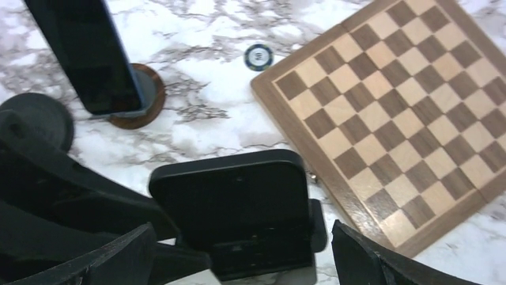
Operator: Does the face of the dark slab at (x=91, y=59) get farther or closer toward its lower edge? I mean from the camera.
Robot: Farther.
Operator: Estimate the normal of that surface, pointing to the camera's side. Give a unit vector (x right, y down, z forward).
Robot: [0.06, 0.63, -0.77]
